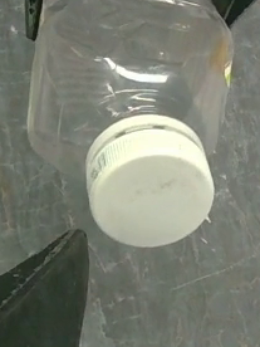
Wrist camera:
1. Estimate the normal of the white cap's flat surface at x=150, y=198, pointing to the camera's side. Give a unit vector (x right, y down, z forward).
x=0.12, y=0.57, z=-0.81
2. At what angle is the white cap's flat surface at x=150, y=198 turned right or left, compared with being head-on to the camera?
11° right.
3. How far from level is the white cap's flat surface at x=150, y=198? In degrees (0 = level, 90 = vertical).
52°.
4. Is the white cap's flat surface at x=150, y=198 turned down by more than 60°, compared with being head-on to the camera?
Nope.
